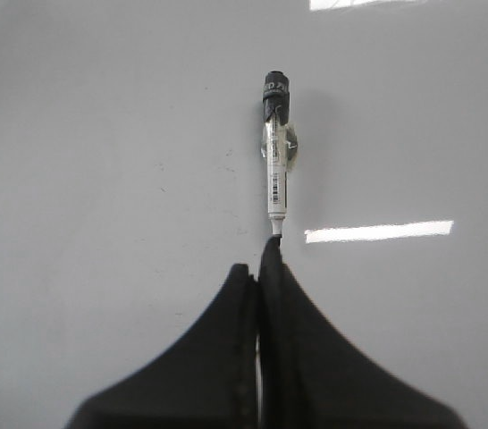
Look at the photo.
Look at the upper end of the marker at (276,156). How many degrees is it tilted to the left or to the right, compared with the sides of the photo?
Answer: 1 deg left
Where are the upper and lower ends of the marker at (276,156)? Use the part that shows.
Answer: (274,71) and (278,237)
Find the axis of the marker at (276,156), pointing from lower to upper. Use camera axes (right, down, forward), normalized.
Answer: x=-0.02, y=-1.00, z=0.03
